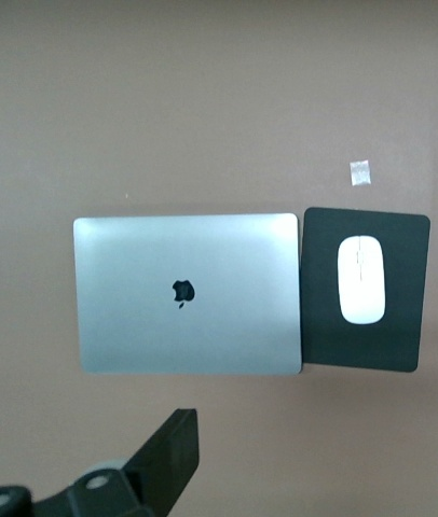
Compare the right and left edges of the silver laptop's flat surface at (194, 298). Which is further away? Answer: left
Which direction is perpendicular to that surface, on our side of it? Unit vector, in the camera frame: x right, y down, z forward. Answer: (-0.35, 0.06, -0.93)
